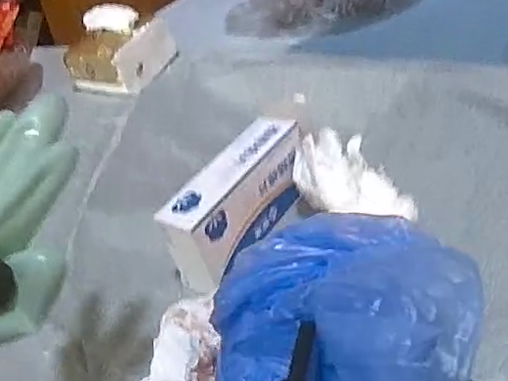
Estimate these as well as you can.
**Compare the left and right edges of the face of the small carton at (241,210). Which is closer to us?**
left

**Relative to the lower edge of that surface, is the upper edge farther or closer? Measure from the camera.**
closer

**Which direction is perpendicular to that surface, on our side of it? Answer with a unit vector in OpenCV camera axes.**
(0.77, 0.22, -0.61)

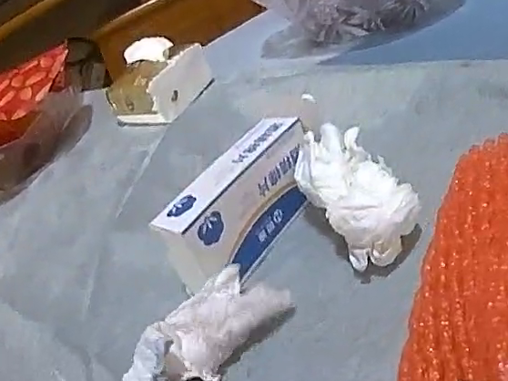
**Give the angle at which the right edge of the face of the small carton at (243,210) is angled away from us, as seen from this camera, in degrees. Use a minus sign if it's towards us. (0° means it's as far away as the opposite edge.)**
43

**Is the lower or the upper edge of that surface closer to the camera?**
upper

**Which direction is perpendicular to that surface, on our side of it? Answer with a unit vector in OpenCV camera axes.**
(0.69, 0.12, -0.72)

